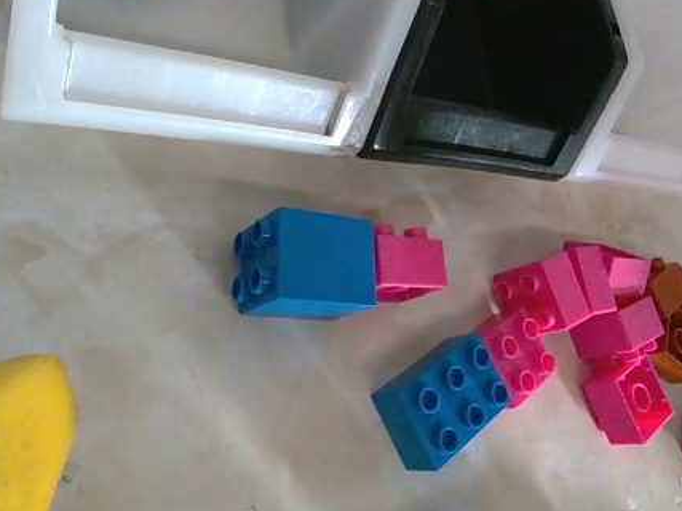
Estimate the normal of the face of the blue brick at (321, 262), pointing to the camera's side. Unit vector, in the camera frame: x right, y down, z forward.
(0.50, -0.24, -0.83)
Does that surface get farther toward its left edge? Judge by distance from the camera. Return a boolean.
false
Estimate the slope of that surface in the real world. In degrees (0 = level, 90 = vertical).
1°
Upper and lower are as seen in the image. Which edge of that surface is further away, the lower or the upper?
upper
